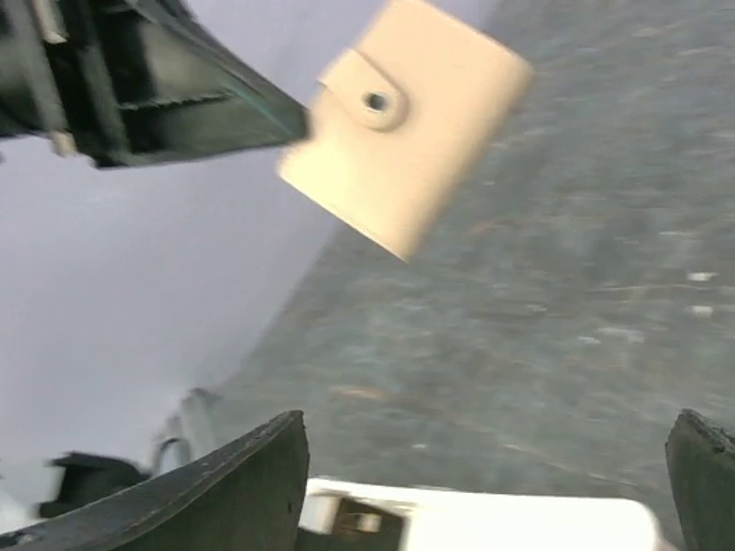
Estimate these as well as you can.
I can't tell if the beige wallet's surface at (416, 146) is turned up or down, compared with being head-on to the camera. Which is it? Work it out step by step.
Normal (right, down, forward): [-0.25, -0.16, -0.96]
Result: Up

